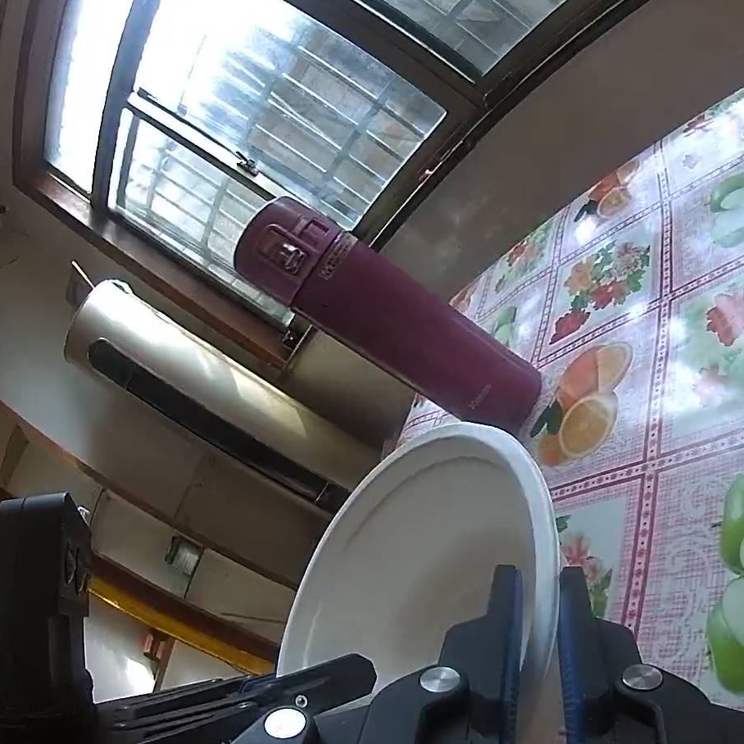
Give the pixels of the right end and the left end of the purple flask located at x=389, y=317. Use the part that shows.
x=529, y=416 and x=249, y=221

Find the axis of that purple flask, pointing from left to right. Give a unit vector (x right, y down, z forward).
x=0.82, y=0.54, z=0.18

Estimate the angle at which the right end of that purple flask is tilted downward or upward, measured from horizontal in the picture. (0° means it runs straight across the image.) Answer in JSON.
{"direction": "down", "degrees": 35}

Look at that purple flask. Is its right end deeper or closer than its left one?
deeper

